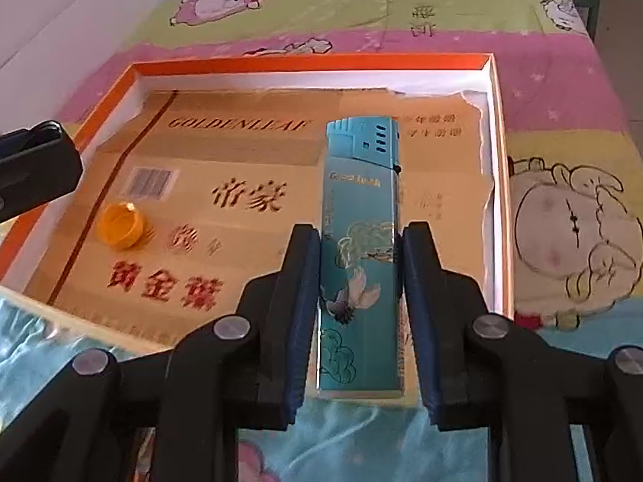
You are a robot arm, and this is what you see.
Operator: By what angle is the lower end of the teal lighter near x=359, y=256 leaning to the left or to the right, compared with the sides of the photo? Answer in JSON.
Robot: {"direction": "left", "degrees": 1}
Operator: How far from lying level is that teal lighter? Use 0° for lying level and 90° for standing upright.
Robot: 16 degrees
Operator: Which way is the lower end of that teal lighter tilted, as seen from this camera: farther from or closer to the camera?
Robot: closer
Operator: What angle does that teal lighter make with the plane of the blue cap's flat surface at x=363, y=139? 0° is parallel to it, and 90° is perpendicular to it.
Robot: 4 degrees
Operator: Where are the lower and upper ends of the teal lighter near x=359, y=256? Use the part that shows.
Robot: x=356, y=395 and x=361, y=116
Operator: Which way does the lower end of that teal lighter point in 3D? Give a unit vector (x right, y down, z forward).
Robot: (-0.05, 0.95, -0.31)
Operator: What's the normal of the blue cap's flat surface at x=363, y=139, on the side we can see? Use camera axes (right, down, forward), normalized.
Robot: (-0.13, -0.38, -0.92)
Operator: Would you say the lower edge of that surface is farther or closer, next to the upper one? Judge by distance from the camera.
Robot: closer
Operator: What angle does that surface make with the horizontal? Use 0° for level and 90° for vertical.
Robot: 13 degrees
